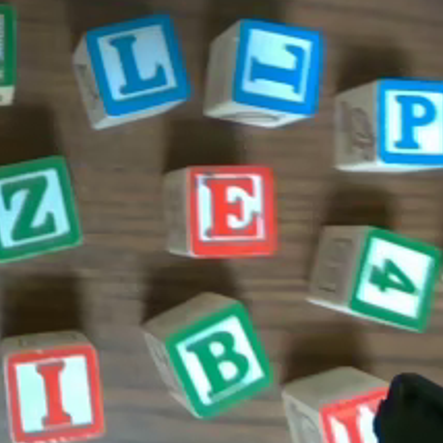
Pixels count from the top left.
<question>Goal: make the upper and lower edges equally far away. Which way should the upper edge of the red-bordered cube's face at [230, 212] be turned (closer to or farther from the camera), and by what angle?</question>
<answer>turn it 1 degree closer to the camera</answer>
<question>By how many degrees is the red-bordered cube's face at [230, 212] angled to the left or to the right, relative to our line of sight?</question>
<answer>20 degrees to the right</answer>
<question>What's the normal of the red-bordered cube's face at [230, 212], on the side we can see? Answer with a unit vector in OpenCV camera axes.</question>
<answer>[0.34, 0.00, -0.94]</answer>
